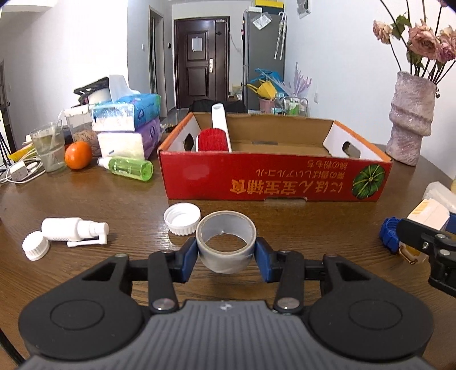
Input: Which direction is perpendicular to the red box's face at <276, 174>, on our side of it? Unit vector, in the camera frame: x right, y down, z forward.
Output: (-0.02, 0.55, -0.83)
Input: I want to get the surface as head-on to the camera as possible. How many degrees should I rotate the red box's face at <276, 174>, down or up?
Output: Turn it 31° up.
